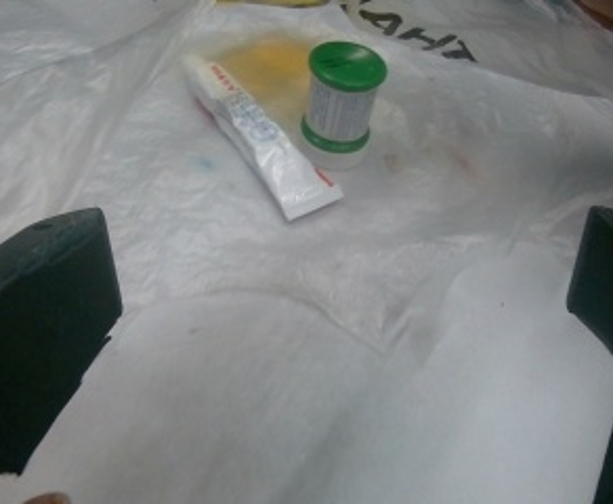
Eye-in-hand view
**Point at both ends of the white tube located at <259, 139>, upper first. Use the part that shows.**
<188, 55> and <323, 214>

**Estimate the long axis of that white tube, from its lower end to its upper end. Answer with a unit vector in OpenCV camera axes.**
x=-0.58, y=-0.74, z=0.35

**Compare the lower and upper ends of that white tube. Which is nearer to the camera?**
The lower end

